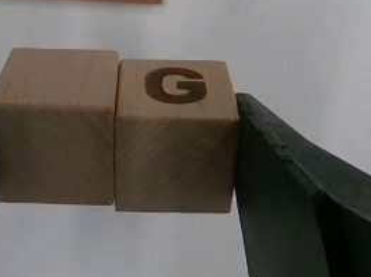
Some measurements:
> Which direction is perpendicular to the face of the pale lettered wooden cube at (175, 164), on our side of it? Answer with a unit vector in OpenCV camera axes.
[0.08, 0.60, -0.80]
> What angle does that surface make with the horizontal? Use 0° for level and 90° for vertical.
8°
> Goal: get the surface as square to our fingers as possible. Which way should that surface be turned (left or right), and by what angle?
turn it 1° left
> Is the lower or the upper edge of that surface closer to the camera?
the upper edge
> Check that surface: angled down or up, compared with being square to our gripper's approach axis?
up
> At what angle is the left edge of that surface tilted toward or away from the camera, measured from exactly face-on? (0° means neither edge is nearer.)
5° toward the camera
